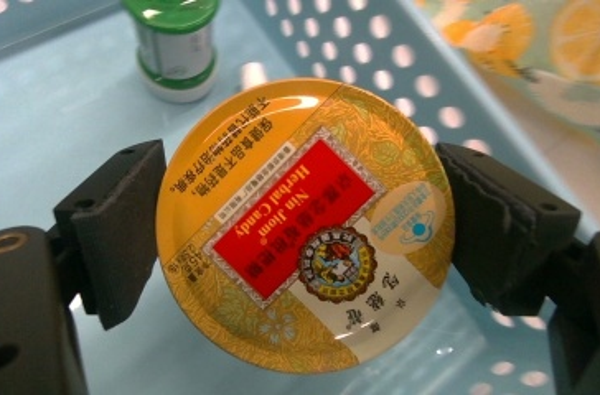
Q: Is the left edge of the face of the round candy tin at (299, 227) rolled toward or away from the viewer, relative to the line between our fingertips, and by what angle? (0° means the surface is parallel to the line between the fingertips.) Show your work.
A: Normal (right, down, forward): x=0.05, y=0.04, z=-1.00
Line between the fingertips: x=1.00, y=0.00, z=0.07
Result: away from the viewer by 1°
